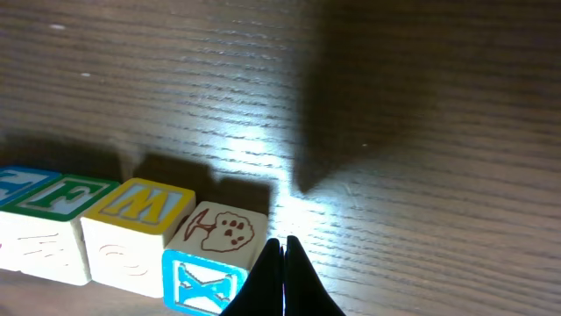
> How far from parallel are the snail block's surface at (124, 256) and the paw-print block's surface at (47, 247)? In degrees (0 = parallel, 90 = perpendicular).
2°
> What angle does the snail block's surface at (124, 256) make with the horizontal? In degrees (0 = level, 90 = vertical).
2°
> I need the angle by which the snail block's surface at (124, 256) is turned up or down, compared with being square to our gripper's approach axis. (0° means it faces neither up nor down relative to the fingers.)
3° up
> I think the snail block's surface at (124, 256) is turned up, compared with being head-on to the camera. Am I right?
no
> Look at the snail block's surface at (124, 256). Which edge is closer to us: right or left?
right
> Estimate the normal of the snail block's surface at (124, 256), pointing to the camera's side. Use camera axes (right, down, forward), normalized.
(-0.17, 0.36, -0.92)
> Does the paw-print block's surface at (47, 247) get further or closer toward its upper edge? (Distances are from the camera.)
closer
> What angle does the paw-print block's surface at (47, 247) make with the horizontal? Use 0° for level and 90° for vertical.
3°
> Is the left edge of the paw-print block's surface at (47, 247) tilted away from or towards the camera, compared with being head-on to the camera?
away
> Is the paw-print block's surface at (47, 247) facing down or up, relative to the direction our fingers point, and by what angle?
3° up
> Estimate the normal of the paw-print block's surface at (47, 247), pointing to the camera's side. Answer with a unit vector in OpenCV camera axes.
(-0.15, 0.36, -0.92)
